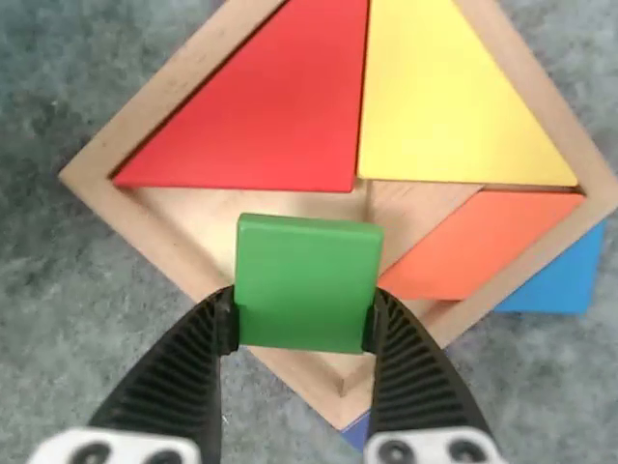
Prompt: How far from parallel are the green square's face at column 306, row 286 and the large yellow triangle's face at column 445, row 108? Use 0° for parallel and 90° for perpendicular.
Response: 5 degrees

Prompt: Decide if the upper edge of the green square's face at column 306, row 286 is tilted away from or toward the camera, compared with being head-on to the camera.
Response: toward the camera

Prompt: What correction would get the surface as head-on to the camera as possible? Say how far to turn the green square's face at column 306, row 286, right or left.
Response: 0 degrees

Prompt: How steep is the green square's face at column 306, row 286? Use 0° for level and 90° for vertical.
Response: 5 degrees

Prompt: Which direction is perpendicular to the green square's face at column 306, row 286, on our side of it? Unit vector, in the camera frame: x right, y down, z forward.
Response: (0.01, 0.33, -0.94)

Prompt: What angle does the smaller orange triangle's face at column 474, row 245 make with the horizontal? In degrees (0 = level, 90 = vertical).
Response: 1 degree

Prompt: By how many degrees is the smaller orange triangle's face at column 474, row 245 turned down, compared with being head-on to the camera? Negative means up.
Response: 18

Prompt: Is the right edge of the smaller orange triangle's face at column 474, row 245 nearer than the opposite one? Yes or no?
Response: no

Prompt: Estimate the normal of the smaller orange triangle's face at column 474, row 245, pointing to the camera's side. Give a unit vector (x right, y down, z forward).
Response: (0.07, 0.26, -0.96)

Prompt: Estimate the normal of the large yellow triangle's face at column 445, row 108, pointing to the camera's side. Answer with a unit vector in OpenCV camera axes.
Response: (0.06, 0.26, -0.96)

